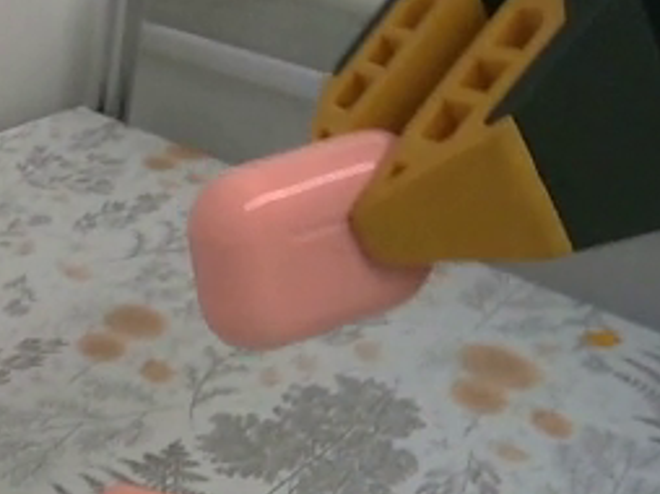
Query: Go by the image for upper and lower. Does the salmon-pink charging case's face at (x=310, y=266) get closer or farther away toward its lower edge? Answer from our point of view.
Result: farther away
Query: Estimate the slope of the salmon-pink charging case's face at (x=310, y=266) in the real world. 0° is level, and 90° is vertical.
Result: 75 degrees
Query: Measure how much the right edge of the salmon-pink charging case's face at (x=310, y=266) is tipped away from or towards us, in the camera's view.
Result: away by 34 degrees
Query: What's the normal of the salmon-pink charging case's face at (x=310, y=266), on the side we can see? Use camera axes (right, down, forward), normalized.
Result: [0.55, 0.24, -0.80]
